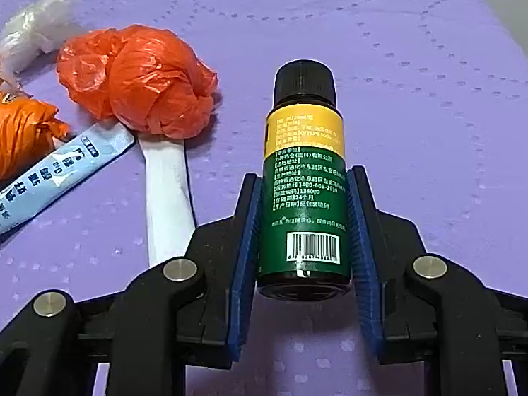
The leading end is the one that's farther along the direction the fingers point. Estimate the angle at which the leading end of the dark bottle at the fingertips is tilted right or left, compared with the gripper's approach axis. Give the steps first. Ends: upper (308, 60); lower (301, 300)
Axis, lower to upper (right, down, forward): x=0.07, y=-0.91, z=0.41
Fingers: x=0.08, y=-0.51, z=0.86
Result: Right by 2°
